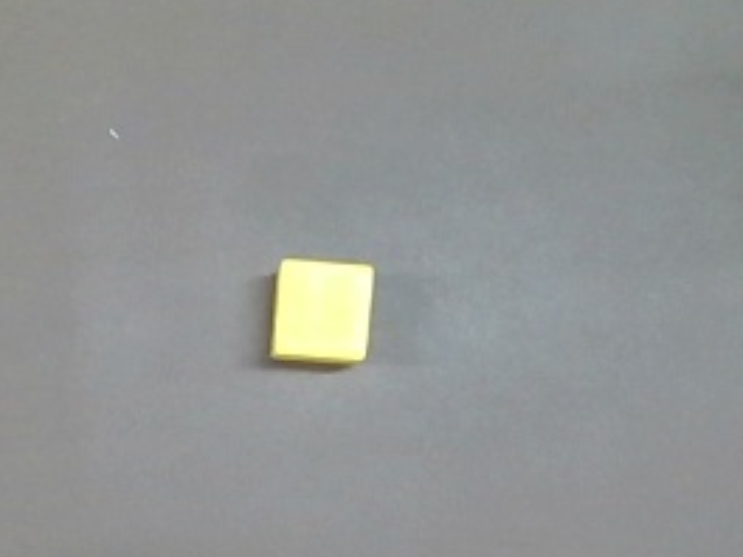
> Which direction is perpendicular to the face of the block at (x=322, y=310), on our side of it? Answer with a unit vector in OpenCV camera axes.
x=0.09, y=-0.10, z=-0.99
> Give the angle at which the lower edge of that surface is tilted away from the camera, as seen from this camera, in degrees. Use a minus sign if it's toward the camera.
-4
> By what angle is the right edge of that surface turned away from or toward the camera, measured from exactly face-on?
3 degrees away
